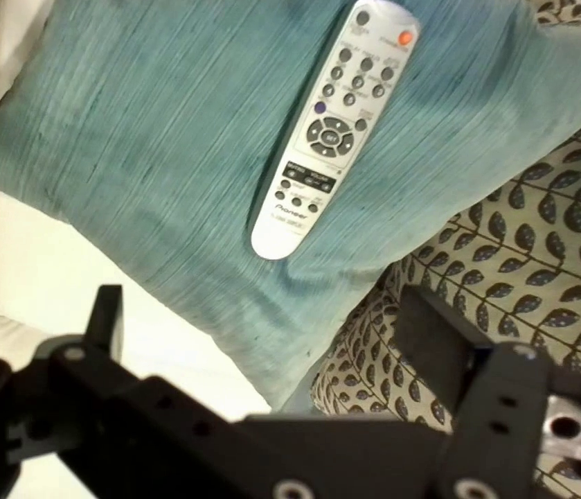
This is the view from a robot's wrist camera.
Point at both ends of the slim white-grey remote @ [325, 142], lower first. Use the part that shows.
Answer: [266, 259] and [395, 3]
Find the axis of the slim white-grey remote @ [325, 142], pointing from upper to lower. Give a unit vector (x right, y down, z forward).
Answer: x=-0.44, y=0.87, z=0.25
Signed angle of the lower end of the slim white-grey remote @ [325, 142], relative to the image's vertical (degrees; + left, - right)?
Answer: 27
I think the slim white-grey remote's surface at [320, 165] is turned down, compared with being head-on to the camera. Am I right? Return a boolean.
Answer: True
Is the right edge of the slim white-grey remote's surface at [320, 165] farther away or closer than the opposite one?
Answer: Farther away.
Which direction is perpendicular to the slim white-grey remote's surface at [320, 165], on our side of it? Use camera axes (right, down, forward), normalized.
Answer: x=0.24, y=0.37, z=-0.90
